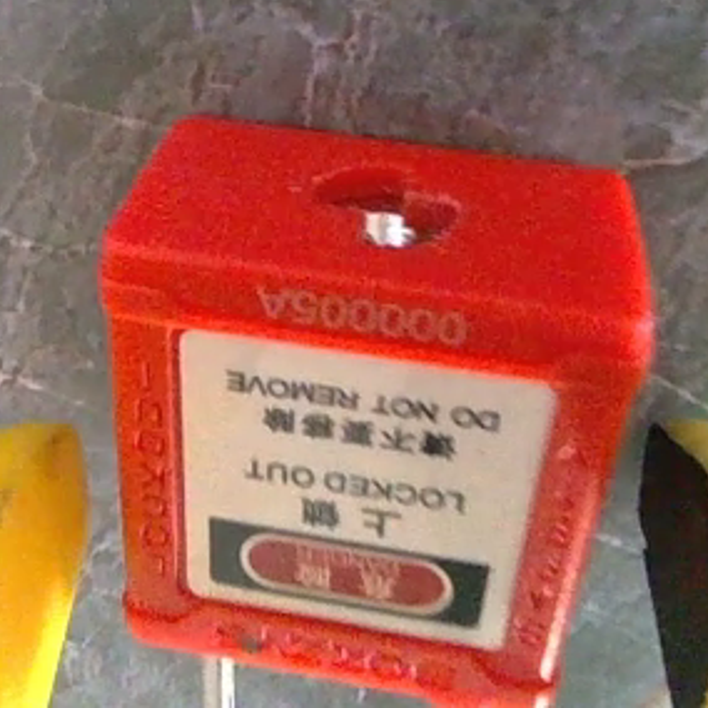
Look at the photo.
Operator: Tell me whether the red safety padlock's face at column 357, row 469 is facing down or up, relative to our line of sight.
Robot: Down
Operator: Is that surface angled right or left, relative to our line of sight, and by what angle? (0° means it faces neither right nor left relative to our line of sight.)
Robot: Left by 12°
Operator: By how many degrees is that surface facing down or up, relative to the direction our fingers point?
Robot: Down by 2°
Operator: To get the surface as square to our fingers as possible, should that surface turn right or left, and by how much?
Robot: Turn it right by 8°
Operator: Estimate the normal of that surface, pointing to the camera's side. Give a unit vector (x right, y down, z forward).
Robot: x=-0.15, y=0.65, z=-0.74
